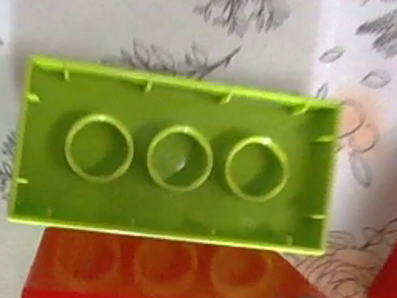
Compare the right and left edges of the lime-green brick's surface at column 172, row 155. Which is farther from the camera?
Right

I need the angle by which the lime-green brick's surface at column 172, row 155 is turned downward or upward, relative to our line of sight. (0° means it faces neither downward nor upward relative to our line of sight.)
Up by 4 deg

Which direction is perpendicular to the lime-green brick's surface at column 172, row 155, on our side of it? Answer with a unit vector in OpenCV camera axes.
[0.24, -0.08, -0.97]

